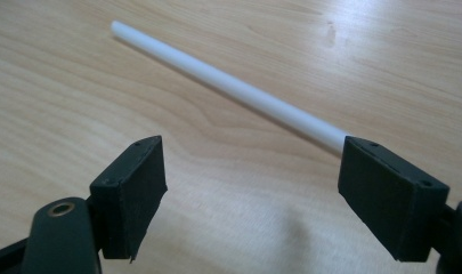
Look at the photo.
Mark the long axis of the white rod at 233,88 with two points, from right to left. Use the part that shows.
346,146 and 111,25

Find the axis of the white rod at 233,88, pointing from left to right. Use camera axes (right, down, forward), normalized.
(0.84, 0.48, -0.26)

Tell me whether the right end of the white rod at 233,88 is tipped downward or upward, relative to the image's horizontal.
Downward

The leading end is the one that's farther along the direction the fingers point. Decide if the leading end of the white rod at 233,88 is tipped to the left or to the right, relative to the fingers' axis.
To the left

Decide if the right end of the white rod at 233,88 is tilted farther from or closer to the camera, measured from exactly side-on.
Closer to the camera

